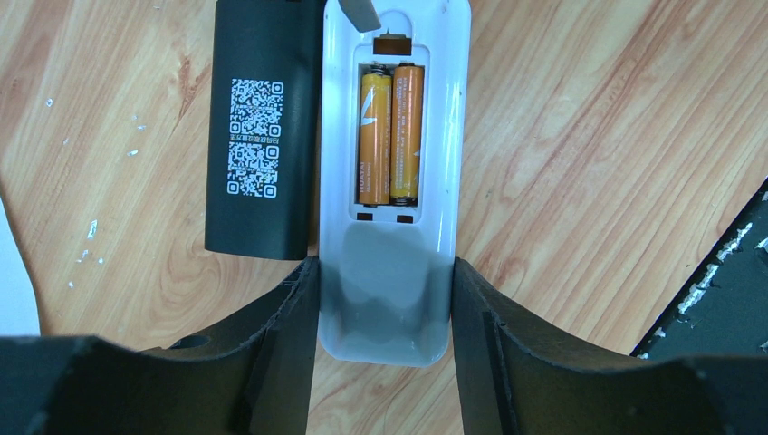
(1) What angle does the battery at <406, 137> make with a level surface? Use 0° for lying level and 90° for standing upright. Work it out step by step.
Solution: Ends: upper <410, 63>; lower <402, 205>
Axis, lower to upper (right, down, forward): x=0.05, y=-0.99, z=-0.14
Up: x=-0.10, y=0.11, z=-0.99
Result: 2°
